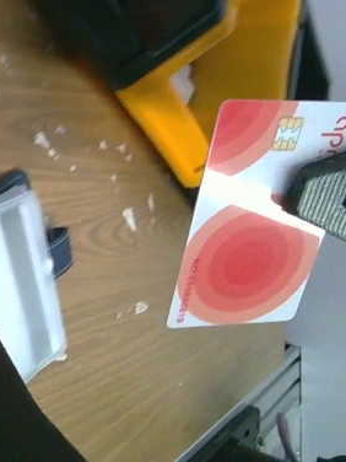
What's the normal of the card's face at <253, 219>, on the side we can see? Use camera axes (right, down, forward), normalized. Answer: x=0.46, y=0.44, z=-0.78
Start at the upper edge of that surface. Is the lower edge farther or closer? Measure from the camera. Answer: Farther.
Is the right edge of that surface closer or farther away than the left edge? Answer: Farther away.
